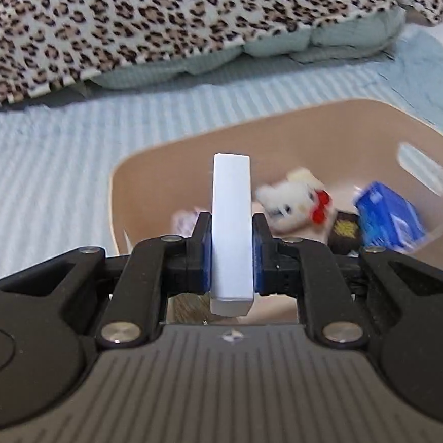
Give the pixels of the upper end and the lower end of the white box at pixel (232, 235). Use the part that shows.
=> (234, 153) and (231, 316)
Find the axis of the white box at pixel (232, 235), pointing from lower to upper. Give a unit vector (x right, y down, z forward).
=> x=0.03, y=-0.88, z=0.48
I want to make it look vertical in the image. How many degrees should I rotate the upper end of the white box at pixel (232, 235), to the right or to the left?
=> turn it left by 1°
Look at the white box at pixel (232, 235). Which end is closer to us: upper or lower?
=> lower
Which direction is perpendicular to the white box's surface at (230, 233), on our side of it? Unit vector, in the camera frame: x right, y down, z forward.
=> x=0.04, y=-0.48, z=-0.88
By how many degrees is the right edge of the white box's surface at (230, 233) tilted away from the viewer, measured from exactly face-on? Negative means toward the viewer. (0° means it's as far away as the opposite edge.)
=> 4
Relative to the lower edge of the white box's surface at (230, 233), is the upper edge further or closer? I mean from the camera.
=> further
